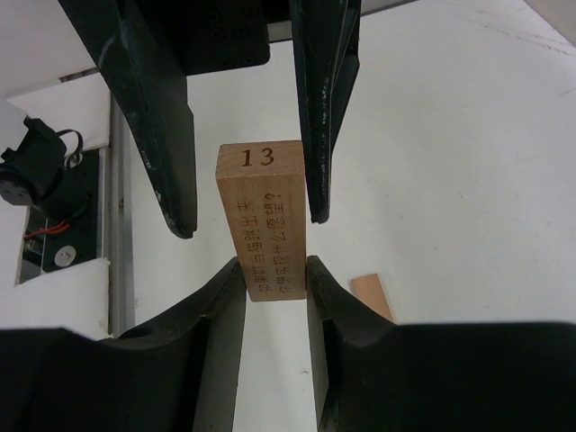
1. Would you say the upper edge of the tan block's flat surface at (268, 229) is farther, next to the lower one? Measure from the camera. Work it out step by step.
Normal (right, down, forward): (0.00, 0.74, -0.68)
Result: No
